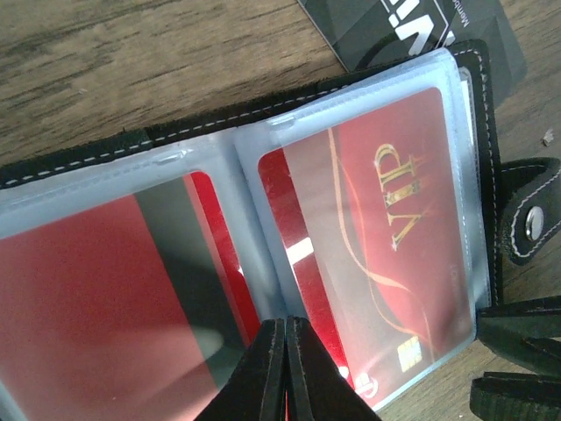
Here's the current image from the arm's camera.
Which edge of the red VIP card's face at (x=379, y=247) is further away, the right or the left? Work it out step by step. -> Normal (right, down, forward): x=0.36, y=0.20, z=-0.91
Result: the right edge
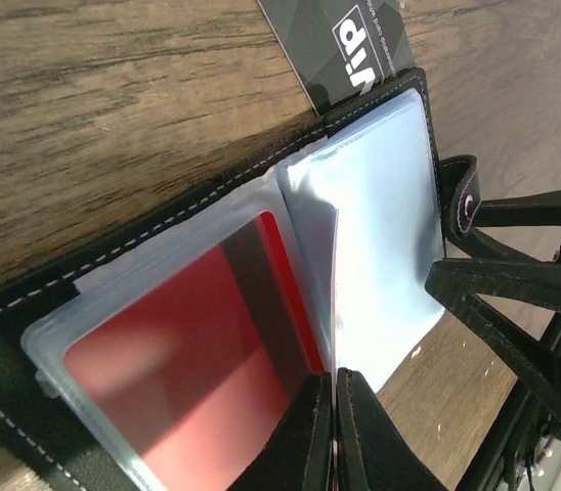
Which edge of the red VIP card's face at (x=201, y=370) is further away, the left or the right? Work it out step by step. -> Normal (right, down, forward): x=0.68, y=0.17, z=-0.71
Result: the right edge
